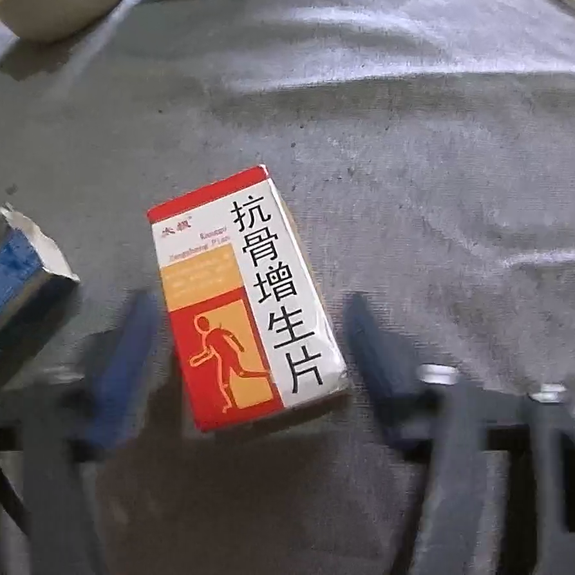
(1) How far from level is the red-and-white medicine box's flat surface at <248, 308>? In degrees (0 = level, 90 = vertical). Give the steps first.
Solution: Normal (right, down, forward): [-0.13, -0.36, -0.92]
Up: [-0.16, -0.29, -0.94]
Result: 5 degrees.
